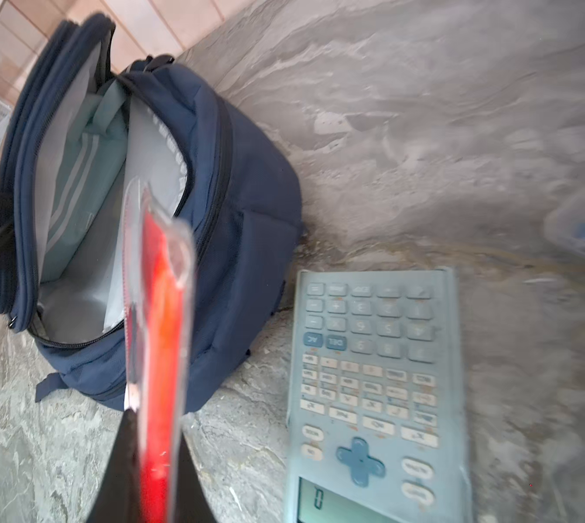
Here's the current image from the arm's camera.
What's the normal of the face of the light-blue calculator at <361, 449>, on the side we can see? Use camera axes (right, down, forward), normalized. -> x=-0.35, y=-0.32, z=-0.88
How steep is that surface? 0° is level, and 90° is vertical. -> 0 degrees
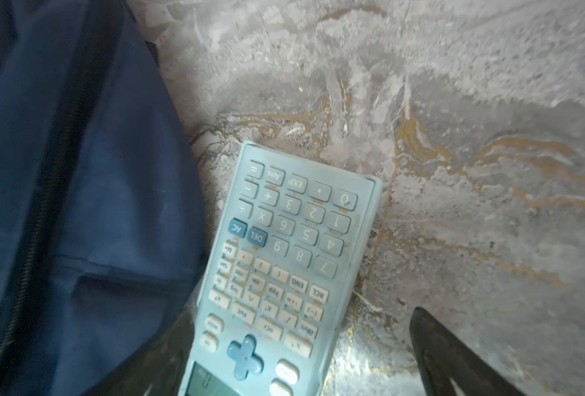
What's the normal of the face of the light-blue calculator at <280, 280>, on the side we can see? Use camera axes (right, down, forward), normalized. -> x=-0.36, y=-0.07, z=-0.93
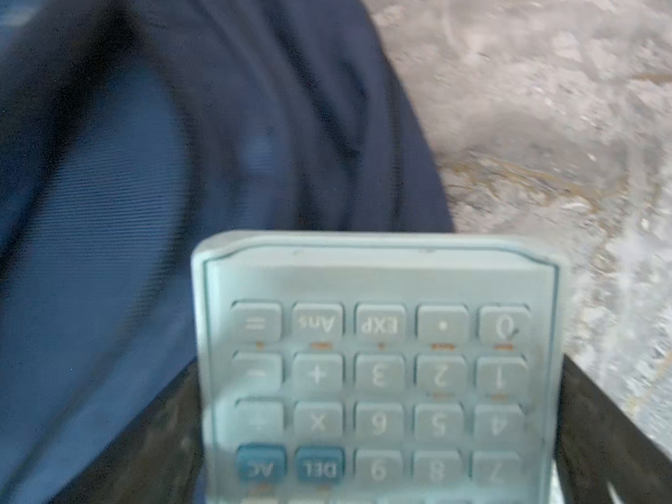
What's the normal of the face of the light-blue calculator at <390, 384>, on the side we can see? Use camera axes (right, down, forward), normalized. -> x=-0.09, y=0.33, z=-0.94
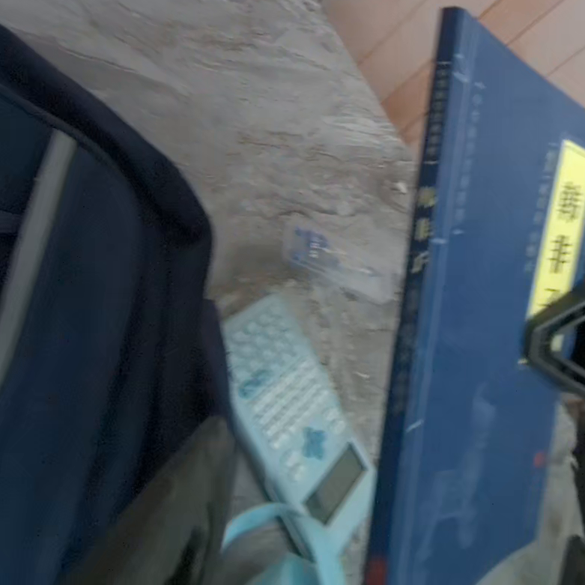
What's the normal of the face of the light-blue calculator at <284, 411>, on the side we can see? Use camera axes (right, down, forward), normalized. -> x=0.60, y=-0.37, z=-0.71
